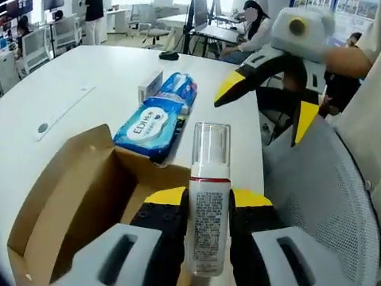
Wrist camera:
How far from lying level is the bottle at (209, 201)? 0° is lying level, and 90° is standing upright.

32 degrees.

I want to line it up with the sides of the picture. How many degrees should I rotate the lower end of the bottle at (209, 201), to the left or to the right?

Turn it 3 degrees right.

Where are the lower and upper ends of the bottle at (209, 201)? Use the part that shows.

(205, 276) and (212, 123)

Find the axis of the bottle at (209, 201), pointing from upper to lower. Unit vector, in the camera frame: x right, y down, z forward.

(-0.08, 0.98, -0.18)

